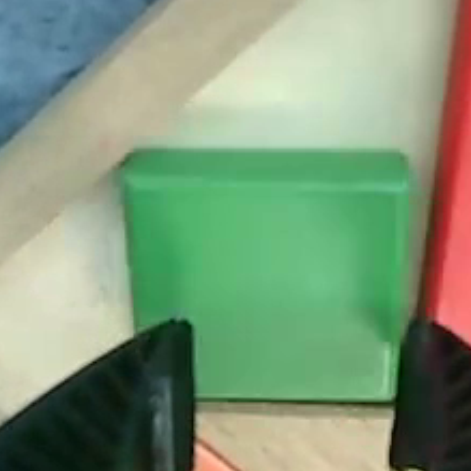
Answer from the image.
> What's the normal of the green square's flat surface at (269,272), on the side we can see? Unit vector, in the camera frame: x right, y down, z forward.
[-0.07, 0.52, -0.85]
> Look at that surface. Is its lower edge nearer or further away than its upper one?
further away
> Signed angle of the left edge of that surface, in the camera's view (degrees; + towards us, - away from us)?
-3
